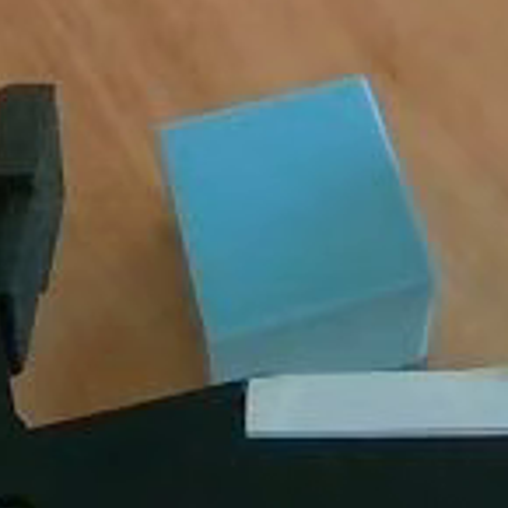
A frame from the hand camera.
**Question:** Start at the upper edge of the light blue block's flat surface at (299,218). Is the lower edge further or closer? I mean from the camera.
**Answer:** Closer.

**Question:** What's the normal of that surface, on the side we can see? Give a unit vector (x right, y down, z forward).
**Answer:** (-0.03, -0.36, -0.93)

